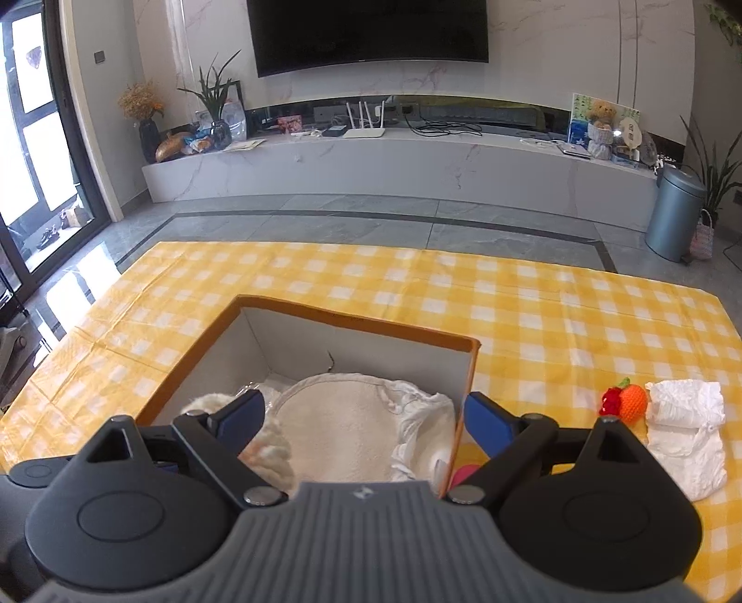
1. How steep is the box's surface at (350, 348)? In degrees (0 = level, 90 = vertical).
88 degrees
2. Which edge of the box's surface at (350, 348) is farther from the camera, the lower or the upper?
lower
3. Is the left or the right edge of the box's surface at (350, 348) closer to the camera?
right
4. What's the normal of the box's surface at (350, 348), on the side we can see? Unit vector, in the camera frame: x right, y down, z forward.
(-0.34, 0.60, -0.72)
